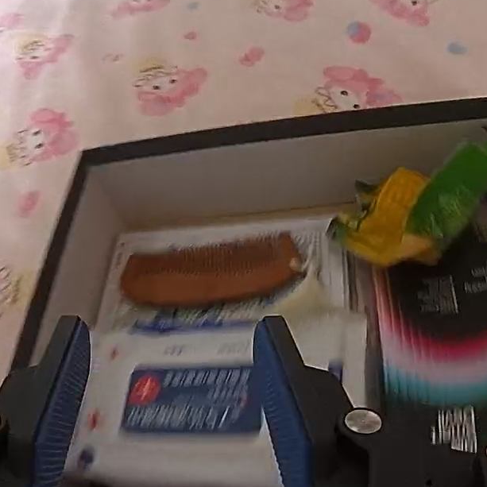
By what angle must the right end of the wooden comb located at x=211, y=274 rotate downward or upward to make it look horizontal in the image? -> Turn it 8° downward
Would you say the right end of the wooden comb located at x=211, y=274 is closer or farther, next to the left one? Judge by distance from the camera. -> Closer
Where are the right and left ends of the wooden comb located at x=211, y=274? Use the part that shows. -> x=302, y=261 and x=120, y=285
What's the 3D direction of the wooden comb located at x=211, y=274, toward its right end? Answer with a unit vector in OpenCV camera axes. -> (0.98, -0.15, -0.11)
